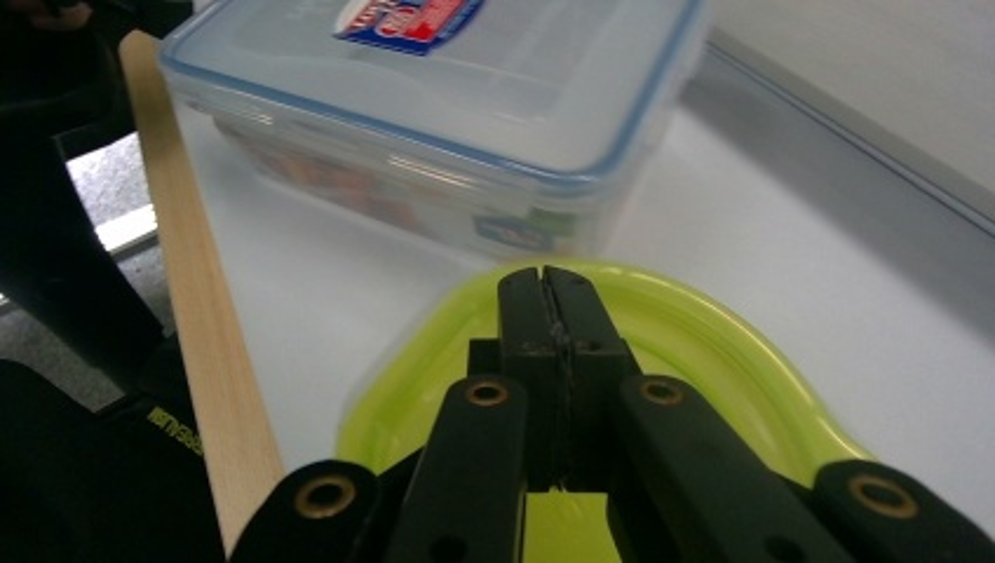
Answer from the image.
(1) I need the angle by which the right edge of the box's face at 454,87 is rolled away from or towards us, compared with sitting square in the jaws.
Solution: 7° towards us
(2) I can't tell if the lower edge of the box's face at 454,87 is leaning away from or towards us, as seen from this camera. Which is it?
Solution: Towards us
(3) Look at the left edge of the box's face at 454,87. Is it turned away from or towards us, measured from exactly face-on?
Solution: Away from us
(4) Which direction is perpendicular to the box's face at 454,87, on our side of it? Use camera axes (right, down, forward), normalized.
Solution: x=-0.10, y=-0.50, z=-0.86
